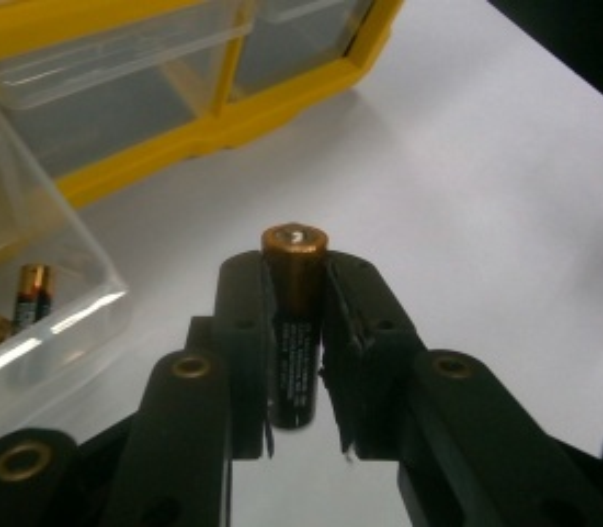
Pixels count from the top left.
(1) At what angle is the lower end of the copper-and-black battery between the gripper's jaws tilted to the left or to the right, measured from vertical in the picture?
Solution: left by 2 deg
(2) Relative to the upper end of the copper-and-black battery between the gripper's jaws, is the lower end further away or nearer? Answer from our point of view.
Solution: further away
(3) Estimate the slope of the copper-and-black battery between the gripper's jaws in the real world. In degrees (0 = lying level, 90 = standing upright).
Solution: 43 deg
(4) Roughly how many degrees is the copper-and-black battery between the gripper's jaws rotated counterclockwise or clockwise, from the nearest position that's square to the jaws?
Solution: 0 deg
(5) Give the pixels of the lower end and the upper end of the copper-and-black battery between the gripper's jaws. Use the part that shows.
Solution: x=292, y=428 and x=300, y=225
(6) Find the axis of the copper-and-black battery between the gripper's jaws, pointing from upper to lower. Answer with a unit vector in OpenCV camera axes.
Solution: [-0.04, 0.95, 0.30]
